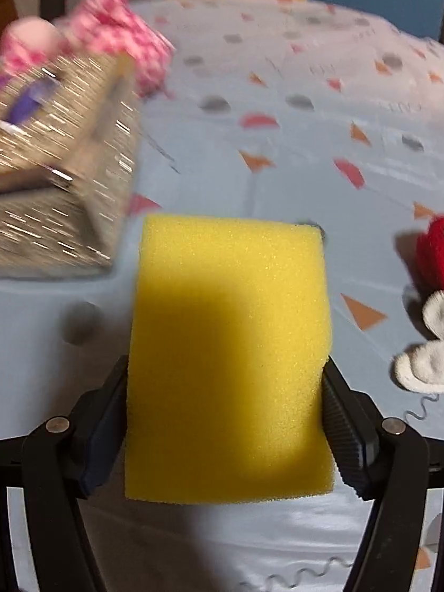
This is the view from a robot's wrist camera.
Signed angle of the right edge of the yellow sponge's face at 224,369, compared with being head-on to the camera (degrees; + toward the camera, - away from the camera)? -6
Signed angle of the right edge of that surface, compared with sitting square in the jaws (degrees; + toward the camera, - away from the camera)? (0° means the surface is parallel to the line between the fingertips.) -5
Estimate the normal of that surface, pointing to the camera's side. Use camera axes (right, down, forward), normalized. [0.09, -0.29, -0.95]
